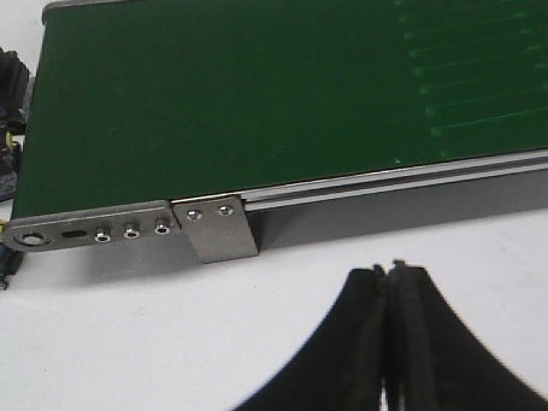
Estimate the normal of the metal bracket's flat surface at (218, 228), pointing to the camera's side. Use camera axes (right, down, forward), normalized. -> [0.08, 0.86, -0.51]
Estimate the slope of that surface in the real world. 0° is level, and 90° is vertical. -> 90 degrees.
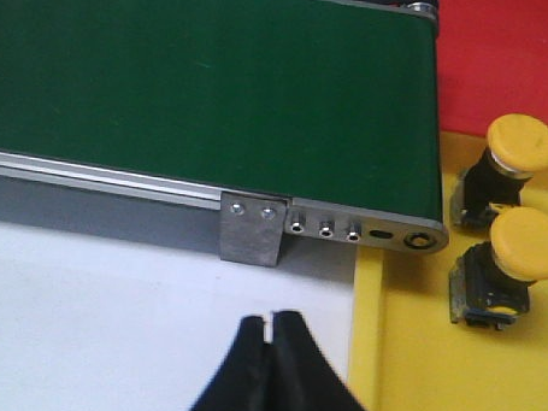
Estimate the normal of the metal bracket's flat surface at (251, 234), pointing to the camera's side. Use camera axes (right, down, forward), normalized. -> [-0.12, 0.84, -0.54]
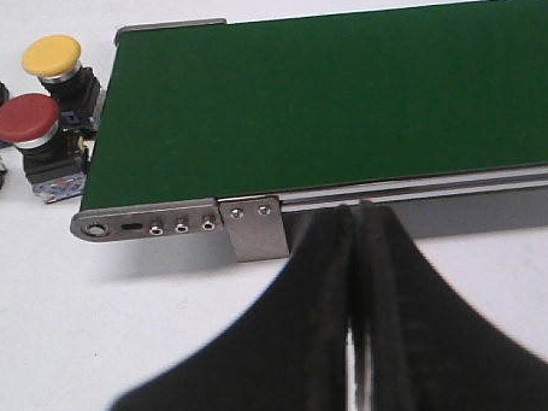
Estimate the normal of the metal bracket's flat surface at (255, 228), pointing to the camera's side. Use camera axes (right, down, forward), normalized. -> [0.03, 0.84, -0.54]
